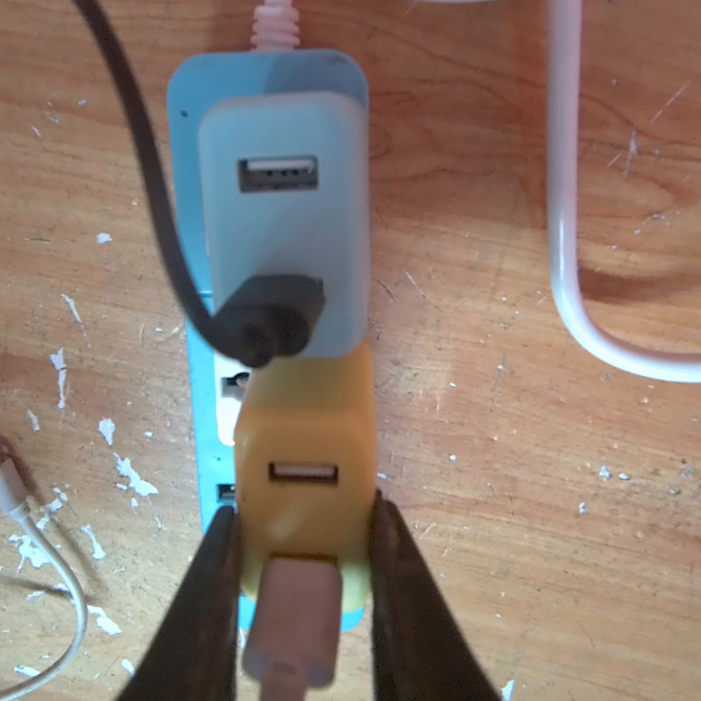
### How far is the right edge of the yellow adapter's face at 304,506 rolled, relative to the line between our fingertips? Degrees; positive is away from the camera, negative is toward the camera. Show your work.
Normal (right, down, forward): (0.00, 0.32, -0.95)
Line between the fingertips: (1.00, 0.00, 0.08)
Result: -4

